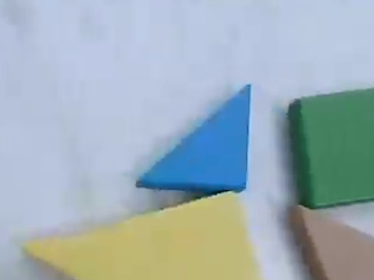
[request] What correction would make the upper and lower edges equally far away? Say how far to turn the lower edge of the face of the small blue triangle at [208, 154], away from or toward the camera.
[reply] turn it away from the camera by 17 degrees
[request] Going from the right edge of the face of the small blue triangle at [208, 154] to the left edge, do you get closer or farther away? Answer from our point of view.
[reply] closer
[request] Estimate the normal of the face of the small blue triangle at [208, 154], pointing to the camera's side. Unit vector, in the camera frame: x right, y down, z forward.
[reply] x=0.12, y=-0.31, z=-0.94
